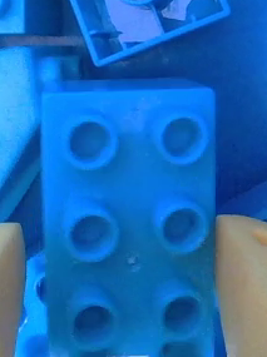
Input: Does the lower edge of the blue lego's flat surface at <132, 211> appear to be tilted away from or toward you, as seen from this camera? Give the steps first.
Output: Normal (right, down, forward): x=0.09, y=0.29, z=-0.95
Result: away from me
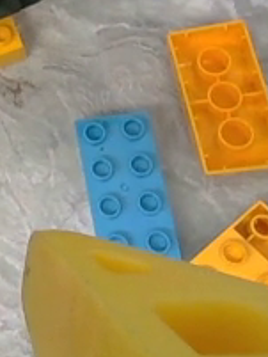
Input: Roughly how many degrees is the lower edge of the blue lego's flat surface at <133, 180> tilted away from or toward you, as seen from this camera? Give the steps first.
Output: Normal (right, down, forward): x=-0.04, y=-0.11, z=-0.99
Result: toward me by 6 degrees
